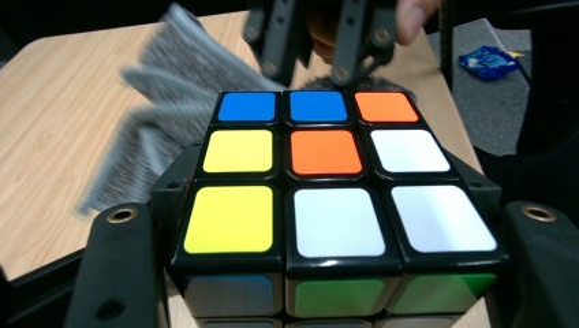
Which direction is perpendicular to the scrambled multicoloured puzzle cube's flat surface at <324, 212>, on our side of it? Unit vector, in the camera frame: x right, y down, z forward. x=0.00, y=-0.70, z=-0.71
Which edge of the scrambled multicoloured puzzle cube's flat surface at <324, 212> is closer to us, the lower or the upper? the lower edge
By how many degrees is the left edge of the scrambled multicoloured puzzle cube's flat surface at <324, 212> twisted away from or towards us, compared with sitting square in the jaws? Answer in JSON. {"direction": "none", "degrees": 0}
